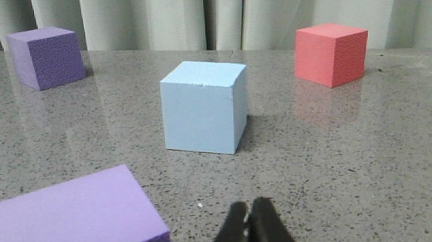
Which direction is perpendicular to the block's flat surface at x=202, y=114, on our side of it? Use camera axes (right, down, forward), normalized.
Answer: [-0.24, 0.42, -0.87]
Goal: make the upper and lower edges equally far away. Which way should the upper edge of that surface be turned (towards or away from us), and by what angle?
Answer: Turn it 25° away from us.
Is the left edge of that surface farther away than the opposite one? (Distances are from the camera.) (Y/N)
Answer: Y
